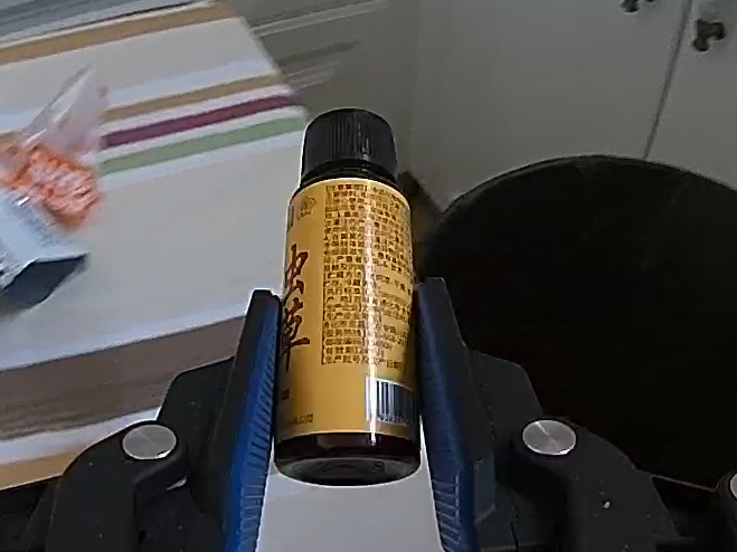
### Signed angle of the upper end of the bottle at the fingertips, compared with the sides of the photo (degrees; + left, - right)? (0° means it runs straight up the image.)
-1

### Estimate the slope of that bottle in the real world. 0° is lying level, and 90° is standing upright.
11°

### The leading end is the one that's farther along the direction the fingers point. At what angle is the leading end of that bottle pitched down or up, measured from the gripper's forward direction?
up by 33°

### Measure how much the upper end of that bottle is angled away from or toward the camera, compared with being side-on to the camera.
away by 31°

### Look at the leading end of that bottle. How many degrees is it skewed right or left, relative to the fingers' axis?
right by 1°

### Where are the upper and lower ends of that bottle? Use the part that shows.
x=348, y=108 and x=345, y=486

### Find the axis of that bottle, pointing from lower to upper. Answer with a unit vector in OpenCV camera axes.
(-0.01, -0.87, 0.50)

